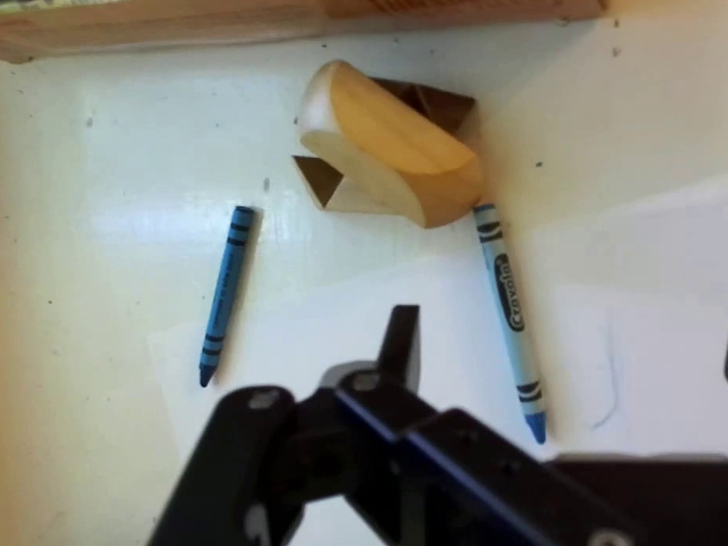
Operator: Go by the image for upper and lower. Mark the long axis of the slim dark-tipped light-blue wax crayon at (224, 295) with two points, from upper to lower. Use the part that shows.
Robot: (245, 206) and (203, 386)
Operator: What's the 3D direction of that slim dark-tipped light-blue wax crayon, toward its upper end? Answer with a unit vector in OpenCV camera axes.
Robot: (0.25, -0.94, -0.22)
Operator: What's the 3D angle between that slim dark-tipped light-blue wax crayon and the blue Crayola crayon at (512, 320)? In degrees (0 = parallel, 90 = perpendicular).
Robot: 32 degrees
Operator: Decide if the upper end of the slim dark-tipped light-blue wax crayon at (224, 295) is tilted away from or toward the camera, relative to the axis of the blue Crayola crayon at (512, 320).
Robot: Toward
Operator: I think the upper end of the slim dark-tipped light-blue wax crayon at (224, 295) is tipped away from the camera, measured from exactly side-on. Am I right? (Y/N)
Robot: N
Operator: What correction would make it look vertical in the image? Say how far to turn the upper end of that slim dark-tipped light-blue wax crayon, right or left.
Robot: Turn it left by 13 degrees
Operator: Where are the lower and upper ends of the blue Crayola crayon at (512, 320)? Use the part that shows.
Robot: (542, 443) and (483, 203)
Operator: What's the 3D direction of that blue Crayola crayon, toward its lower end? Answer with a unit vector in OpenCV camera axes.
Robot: (0.24, 0.97, -0.02)
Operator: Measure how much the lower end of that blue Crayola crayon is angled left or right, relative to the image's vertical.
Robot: Right by 14 degrees
